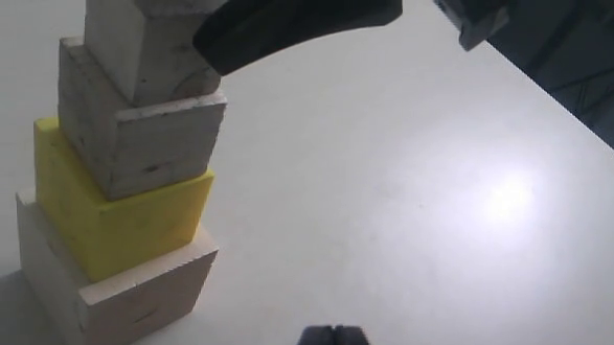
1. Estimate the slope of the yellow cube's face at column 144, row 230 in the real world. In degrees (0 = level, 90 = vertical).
89°
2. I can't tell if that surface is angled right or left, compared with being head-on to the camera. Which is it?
right
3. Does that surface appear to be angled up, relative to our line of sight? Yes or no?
no
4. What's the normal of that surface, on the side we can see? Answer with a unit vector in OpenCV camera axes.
(0.60, 0.70, -0.39)
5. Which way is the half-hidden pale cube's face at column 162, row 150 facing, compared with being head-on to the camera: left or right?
right
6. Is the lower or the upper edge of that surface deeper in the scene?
the lower edge
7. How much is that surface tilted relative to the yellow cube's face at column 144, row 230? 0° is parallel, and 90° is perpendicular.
1°
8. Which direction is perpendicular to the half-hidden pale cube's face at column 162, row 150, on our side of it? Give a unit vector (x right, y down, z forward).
(0.59, 0.70, -0.41)
